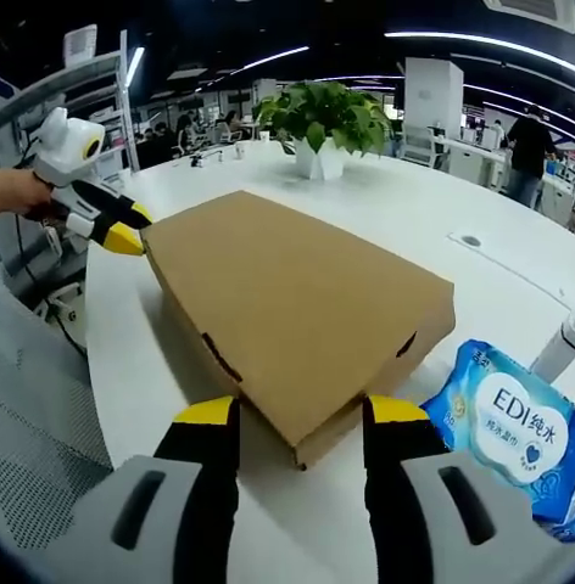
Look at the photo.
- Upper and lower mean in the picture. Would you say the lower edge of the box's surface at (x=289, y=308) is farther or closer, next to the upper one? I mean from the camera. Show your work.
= Normal (right, down, forward): x=-0.08, y=-0.76, z=-0.65
Result: closer
